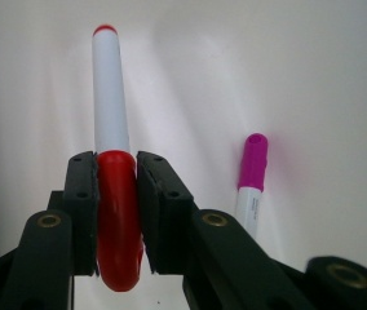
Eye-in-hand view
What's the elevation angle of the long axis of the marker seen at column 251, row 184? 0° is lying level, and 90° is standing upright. 1 degree
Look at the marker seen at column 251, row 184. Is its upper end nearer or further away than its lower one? Further away
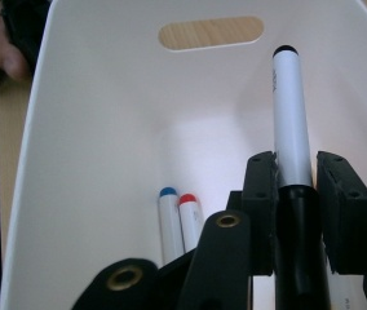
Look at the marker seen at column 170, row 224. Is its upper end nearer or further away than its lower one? Further away
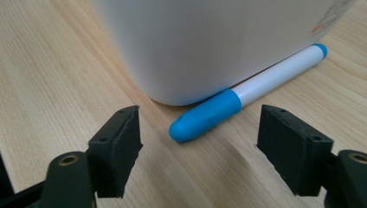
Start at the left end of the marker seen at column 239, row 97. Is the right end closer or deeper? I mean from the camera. Deeper
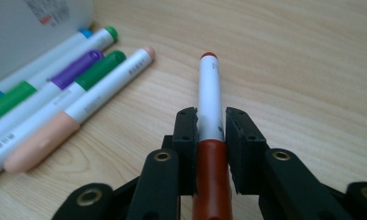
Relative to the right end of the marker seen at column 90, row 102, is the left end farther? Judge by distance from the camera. No
